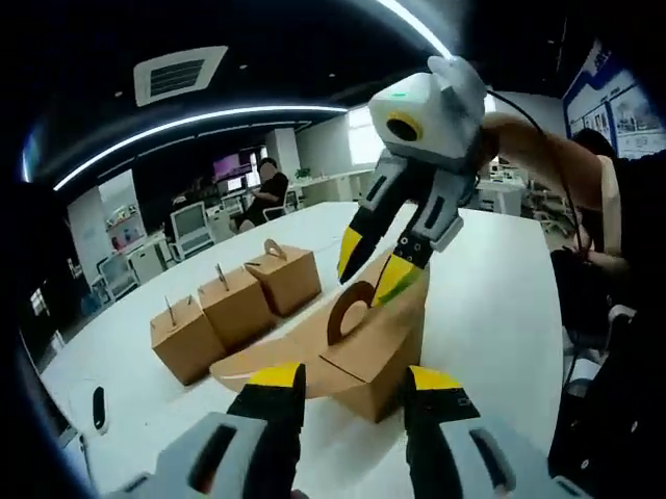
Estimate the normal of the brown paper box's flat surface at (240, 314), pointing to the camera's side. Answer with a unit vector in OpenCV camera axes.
(0.64, 0.17, -0.75)
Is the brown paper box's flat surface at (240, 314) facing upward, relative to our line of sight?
no
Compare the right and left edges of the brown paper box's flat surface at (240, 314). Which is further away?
the right edge
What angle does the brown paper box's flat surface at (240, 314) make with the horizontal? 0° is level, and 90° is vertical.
89 deg
